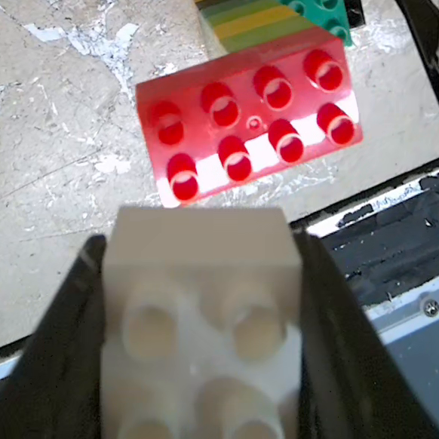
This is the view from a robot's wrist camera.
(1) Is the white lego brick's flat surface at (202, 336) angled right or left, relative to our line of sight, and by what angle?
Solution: 3 deg right
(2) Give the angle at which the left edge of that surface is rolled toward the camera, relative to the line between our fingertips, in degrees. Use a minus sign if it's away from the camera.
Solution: 3
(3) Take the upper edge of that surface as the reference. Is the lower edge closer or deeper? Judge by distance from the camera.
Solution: Deeper
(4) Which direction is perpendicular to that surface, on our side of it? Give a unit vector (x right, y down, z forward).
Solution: [0.07, 0.27, -0.96]
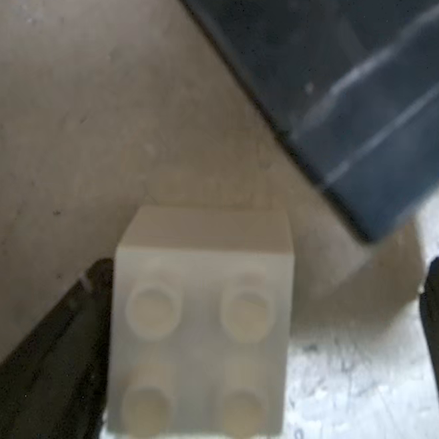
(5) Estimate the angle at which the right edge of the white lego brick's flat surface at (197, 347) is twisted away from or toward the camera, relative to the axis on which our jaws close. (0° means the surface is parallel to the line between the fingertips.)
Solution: 2 deg away from the camera
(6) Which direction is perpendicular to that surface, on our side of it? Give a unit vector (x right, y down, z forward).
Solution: [-0.10, 0.34, -0.94]
